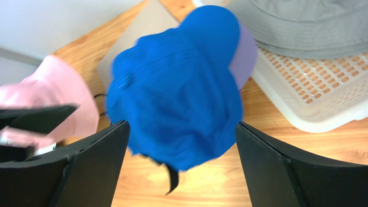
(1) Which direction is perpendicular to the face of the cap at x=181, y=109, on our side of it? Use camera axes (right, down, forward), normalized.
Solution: x=0.03, y=0.05, z=-1.00
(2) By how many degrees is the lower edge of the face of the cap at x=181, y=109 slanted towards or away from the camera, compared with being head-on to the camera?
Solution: Away by 5 degrees
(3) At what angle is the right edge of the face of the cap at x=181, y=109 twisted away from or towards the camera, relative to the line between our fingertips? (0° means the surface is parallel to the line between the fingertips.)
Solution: Away by 2 degrees
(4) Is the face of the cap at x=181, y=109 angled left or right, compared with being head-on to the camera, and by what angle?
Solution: Right by 1 degree
